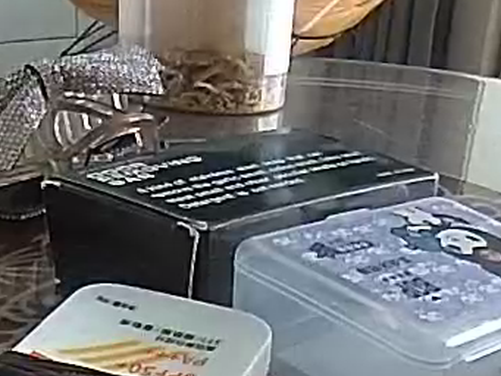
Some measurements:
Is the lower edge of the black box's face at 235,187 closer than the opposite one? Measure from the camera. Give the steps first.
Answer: Normal (right, down, forward): [0.08, -0.94, -0.33]
Result: Yes
